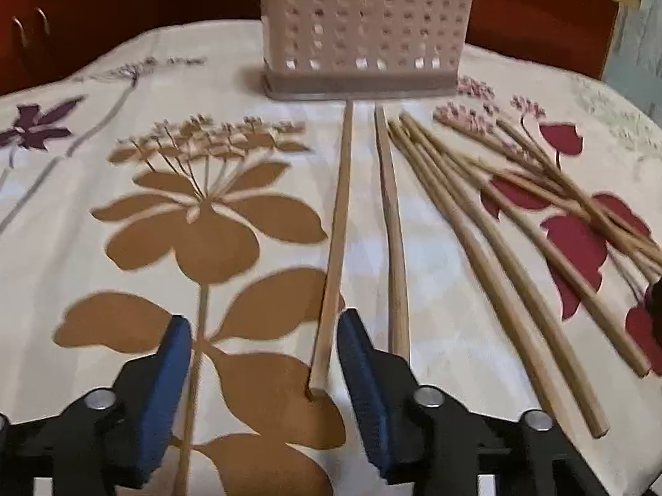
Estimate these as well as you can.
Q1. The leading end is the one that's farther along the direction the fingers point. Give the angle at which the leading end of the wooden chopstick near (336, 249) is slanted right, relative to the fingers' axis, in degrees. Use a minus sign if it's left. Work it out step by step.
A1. Ends: upper (349, 100); lower (315, 396)
Axis, lower to upper (right, down, forward): x=0.09, y=-0.72, z=0.69
Fingers: x=-0.18, y=-0.31, z=0.93
Result: 14

